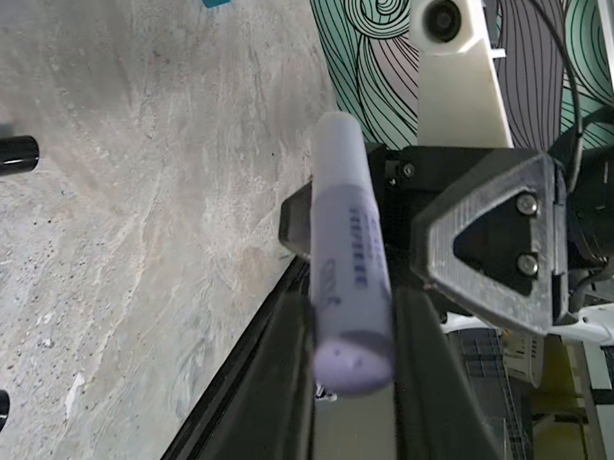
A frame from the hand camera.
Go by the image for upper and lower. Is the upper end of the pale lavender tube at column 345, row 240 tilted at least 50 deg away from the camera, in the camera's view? yes
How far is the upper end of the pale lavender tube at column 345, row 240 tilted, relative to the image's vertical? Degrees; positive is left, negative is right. 5
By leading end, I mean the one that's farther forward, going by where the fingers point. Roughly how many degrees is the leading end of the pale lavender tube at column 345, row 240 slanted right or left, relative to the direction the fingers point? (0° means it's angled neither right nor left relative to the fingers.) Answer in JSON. {"direction": "left", "degrees": 4}
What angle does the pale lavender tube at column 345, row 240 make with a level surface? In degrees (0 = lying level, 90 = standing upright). 20 deg
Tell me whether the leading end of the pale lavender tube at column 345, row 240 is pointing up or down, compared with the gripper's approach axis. down
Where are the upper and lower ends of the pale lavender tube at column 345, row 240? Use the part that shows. column 335, row 112 and column 357, row 394
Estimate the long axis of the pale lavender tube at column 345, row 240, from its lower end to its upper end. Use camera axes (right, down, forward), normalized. (0.02, -0.57, 0.82)
